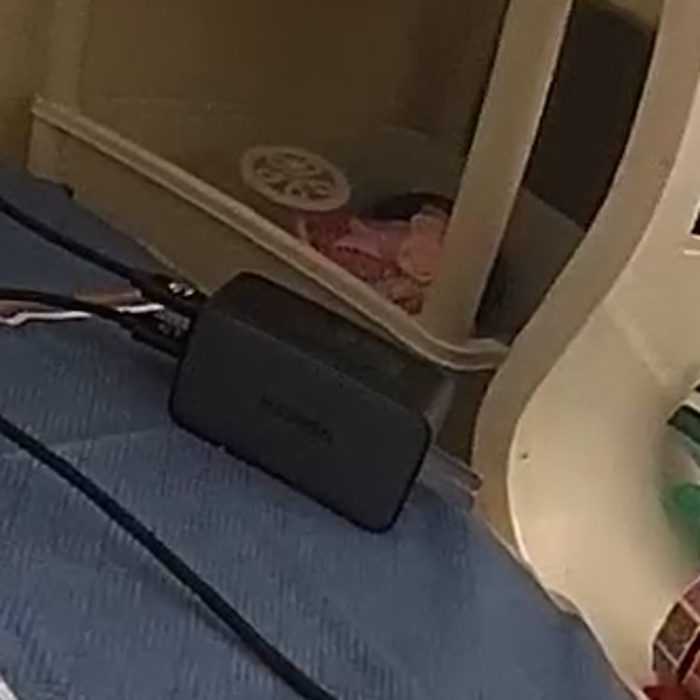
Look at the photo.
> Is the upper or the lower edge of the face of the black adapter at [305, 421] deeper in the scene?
Lower.
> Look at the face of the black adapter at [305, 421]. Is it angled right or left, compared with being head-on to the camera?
Left.
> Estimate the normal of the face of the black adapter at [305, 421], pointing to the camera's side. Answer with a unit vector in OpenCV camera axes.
x=-0.17, y=0.21, z=-0.96
